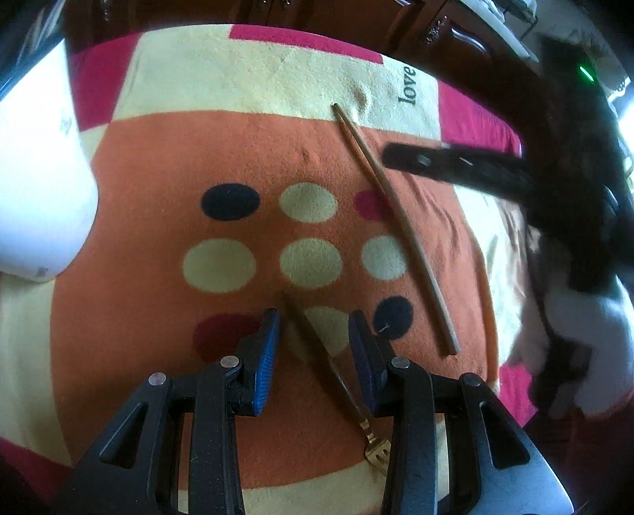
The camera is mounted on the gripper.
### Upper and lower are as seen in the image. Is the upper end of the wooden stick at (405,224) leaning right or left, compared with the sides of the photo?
left

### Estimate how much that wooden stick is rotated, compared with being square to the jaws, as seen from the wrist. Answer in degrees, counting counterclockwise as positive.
22

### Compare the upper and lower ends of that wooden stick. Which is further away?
the upper end

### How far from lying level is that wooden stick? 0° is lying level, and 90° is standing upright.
0°

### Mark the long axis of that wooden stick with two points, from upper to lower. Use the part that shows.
(336,103) and (454,355)

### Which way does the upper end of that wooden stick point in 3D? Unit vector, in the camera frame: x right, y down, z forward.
(-0.33, -0.91, 0.23)

